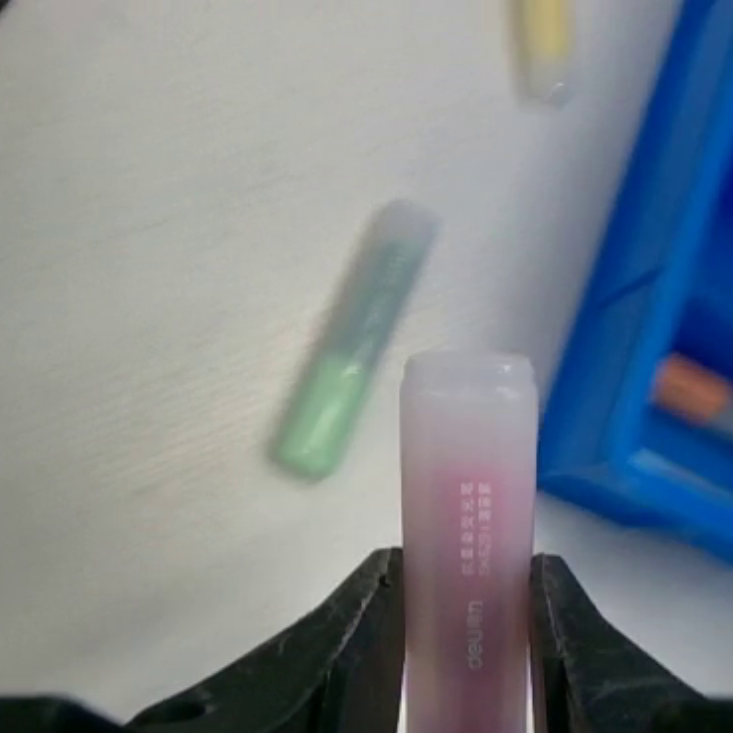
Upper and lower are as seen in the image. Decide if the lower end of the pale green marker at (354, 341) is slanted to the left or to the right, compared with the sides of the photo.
left
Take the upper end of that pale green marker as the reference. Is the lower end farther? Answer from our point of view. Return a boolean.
false
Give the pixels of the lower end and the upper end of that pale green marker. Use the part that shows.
(296, 474) and (414, 204)
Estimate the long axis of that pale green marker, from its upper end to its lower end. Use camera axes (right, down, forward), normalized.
(-0.38, 0.87, -0.31)
